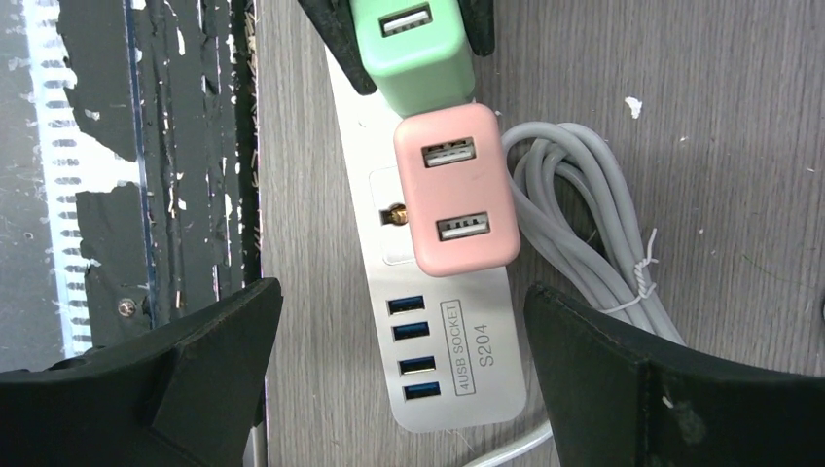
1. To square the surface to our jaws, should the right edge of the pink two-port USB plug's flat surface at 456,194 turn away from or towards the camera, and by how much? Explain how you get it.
Normal (right, down, forward): [-0.12, 0.03, -0.99]
Line between the fingertips: [1.00, 0.00, 0.02]
Result: Turn it away from the camera by 8 deg.
